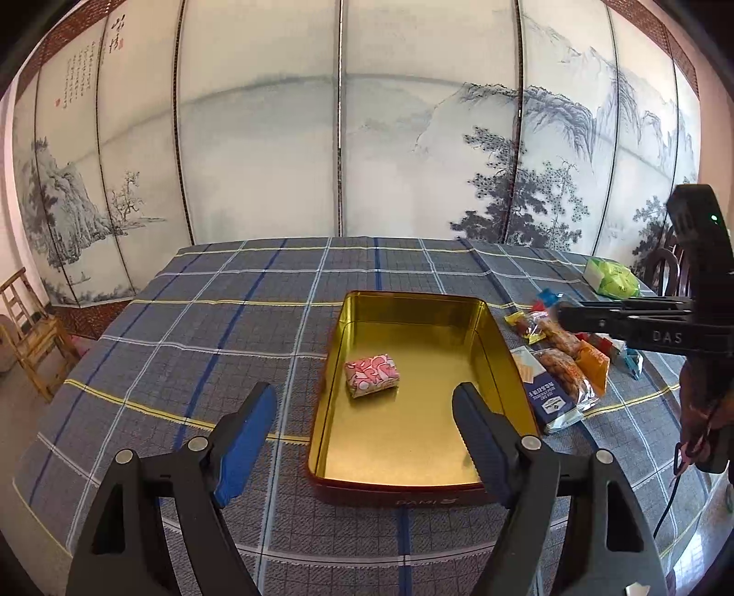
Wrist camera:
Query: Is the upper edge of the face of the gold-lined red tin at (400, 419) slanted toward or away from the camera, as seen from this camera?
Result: away from the camera
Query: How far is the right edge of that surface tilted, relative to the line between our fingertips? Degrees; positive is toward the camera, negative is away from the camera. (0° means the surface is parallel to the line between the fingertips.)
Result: -1
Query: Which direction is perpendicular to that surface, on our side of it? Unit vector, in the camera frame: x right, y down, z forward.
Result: x=0.03, y=-0.84, z=-0.54
